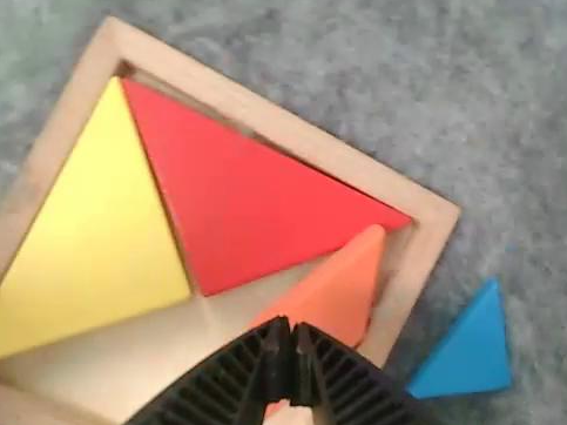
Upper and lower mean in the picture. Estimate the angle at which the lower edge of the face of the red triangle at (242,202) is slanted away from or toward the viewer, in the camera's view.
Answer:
toward by 5°
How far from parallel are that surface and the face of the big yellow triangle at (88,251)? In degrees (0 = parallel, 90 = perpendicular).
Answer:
2°
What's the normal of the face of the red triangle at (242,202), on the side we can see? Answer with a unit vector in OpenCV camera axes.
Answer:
x=0.03, y=-0.06, z=-1.00
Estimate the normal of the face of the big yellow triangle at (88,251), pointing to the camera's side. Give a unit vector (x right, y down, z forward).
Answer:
x=0.00, y=-0.07, z=-1.00
